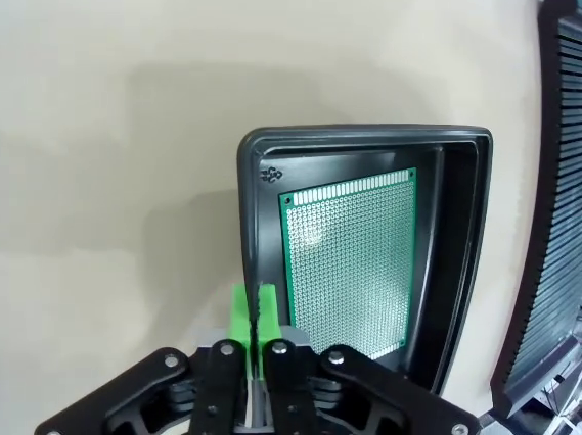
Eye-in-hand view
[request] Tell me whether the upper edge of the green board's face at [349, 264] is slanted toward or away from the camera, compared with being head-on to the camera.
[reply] Toward.
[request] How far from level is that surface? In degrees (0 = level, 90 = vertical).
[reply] 2 degrees.
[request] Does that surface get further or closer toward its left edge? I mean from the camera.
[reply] Closer.
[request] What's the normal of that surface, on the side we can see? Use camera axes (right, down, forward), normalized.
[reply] (0.38, 0.27, -0.89)
